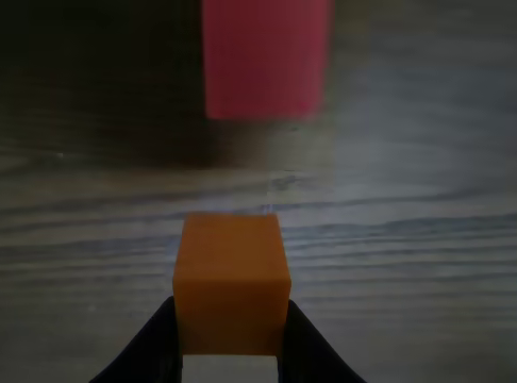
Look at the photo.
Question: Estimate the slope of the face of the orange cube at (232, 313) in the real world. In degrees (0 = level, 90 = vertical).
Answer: 4°.

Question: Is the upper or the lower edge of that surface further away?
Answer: The lower edge.

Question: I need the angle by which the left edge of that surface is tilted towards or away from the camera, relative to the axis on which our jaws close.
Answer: 1° towards the camera.

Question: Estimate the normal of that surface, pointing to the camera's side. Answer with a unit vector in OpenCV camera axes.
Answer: x=0.05, y=0.38, z=-0.93

